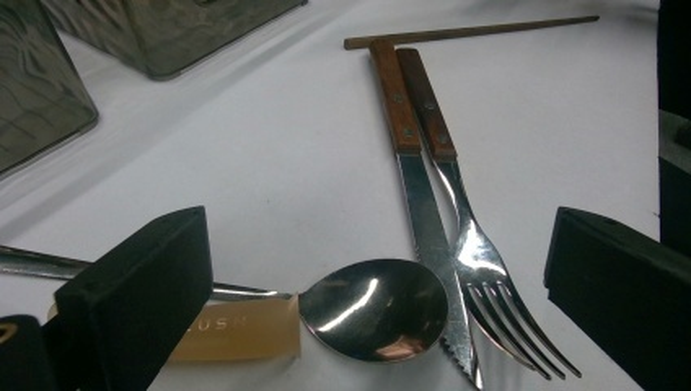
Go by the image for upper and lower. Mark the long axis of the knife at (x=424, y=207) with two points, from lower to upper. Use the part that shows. (x=474, y=389) and (x=377, y=39)
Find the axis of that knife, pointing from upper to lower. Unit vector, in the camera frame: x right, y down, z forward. [0.11, 0.82, -0.56]
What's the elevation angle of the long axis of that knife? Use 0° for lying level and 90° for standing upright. 3°
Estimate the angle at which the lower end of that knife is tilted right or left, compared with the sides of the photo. 15° right
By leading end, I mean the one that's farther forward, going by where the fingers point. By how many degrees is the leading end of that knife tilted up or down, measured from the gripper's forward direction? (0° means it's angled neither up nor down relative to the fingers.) 38° up
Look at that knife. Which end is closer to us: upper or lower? the lower end
